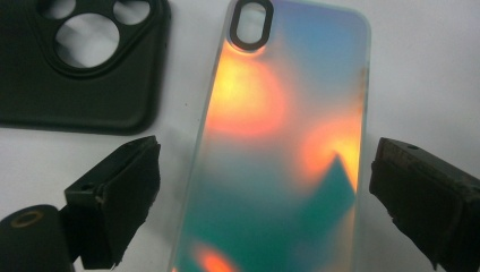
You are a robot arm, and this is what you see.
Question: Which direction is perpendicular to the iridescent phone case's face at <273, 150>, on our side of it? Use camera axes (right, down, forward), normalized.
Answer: [0.05, -0.21, -0.98]

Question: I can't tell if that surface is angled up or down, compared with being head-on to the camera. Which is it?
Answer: Up

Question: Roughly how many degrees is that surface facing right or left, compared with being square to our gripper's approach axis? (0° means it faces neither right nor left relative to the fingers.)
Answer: Right by 3 degrees

